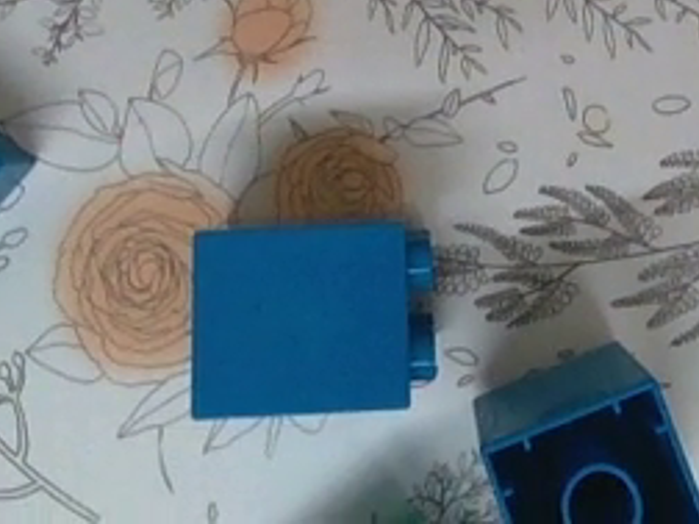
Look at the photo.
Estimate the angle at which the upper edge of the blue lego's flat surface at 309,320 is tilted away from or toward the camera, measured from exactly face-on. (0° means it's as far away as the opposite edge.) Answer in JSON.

{"direction": "toward", "degrees": 8}

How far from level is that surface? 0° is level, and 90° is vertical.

0°

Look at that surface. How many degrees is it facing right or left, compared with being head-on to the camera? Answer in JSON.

{"direction": "left", "degrees": 6}

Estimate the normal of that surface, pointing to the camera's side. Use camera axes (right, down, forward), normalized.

(-0.07, 0.09, -0.99)

